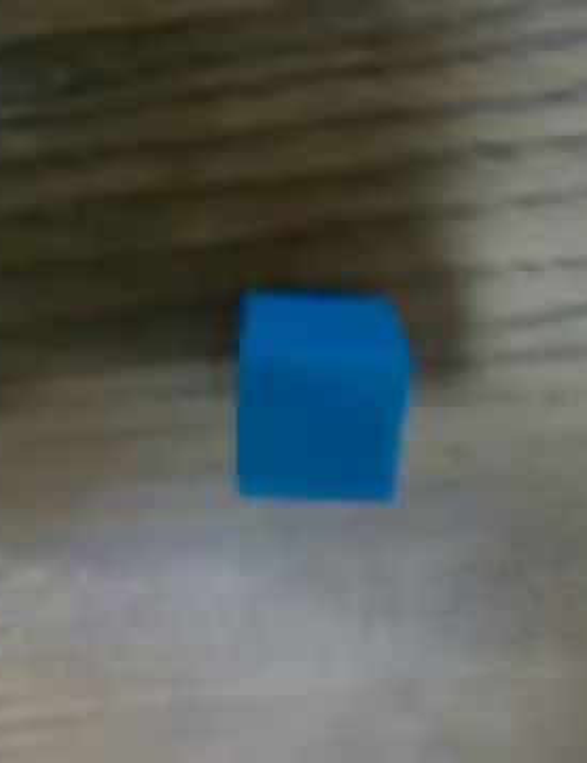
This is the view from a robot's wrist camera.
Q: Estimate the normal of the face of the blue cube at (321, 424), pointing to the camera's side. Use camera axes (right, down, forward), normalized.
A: x=0.01, y=0.38, z=-0.92
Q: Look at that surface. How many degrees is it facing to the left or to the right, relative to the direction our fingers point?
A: 2 degrees right
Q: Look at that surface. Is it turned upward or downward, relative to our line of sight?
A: Down
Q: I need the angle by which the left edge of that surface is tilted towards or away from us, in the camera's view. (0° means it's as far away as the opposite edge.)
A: 3 degrees towards
